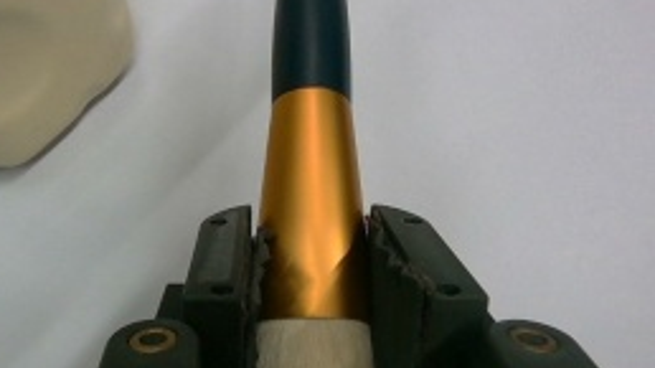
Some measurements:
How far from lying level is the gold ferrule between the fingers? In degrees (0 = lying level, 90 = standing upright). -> 5°
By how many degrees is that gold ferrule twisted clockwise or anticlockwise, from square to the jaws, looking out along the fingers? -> 1° anticlockwise
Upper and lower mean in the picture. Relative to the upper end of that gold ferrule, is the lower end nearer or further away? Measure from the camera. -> nearer
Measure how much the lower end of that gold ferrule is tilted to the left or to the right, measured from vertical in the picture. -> 3° to the right
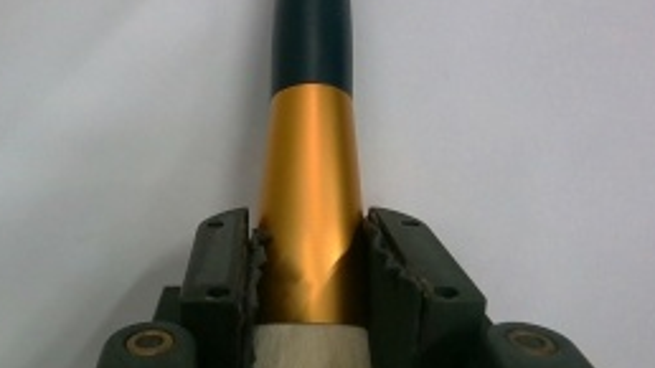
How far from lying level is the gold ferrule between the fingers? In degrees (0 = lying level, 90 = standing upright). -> 0°
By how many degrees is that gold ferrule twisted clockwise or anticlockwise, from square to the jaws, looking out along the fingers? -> 1° anticlockwise
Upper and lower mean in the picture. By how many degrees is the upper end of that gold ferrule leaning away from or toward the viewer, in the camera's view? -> 17° away from the viewer
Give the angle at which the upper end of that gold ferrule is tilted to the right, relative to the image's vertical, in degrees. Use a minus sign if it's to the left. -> -3
